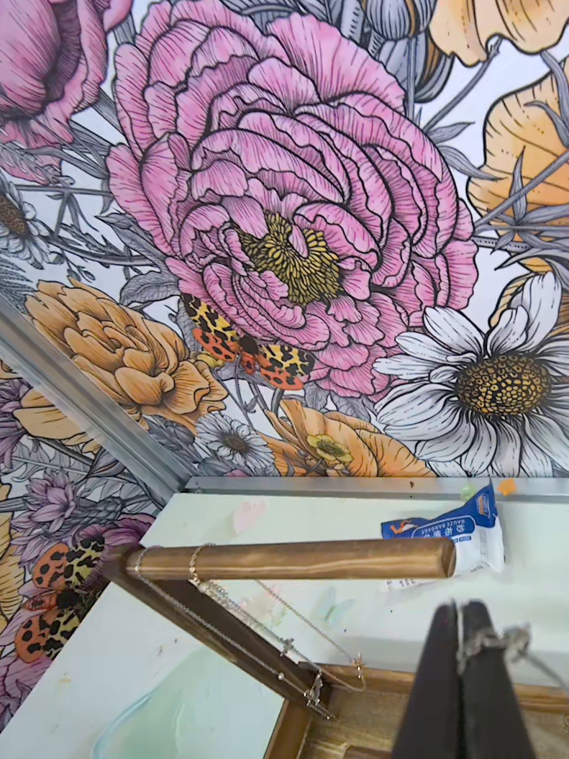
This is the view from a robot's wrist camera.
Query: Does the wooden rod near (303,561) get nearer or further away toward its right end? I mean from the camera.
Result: Nearer.
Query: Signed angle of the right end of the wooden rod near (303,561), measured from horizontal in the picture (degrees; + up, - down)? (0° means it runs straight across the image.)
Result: 1
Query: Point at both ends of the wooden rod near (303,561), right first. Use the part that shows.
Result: (455,558) and (123,565)
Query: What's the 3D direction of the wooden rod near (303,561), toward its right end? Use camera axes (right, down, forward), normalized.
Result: (0.74, -0.13, -0.66)
